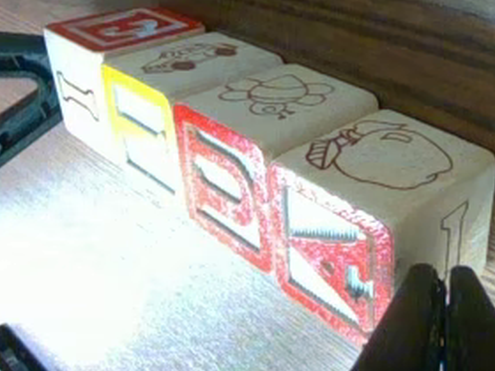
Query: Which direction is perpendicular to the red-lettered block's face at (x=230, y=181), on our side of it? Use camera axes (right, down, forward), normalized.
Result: (-0.79, 0.38, -0.48)
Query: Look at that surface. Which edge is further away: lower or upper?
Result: lower
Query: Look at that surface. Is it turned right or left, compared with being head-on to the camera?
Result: left
